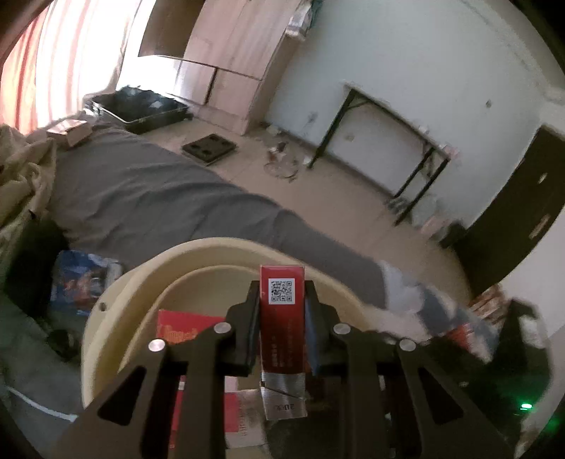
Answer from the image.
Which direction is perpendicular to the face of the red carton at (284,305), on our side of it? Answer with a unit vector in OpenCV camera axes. [0.01, -0.19, -0.98]
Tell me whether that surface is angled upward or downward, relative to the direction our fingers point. Upward
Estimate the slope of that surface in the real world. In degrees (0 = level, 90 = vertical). 37°
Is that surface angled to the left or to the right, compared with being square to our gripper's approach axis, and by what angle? To the left by 1°
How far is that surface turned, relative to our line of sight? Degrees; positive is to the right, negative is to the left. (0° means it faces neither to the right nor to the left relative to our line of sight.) 1
